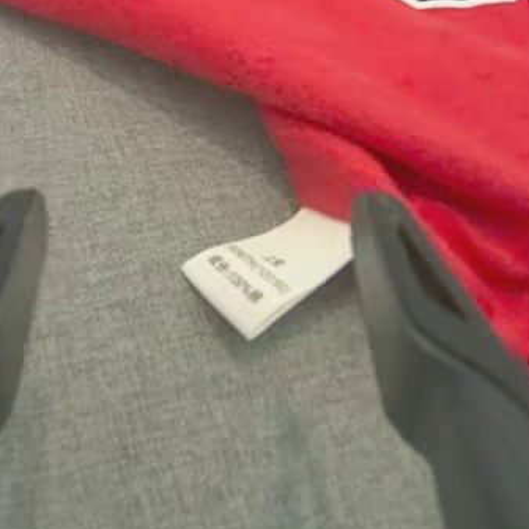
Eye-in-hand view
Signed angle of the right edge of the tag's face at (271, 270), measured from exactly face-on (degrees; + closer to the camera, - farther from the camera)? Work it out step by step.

Normal (right, down, forward): x=0.03, y=-0.74, z=-0.68
Result: -3

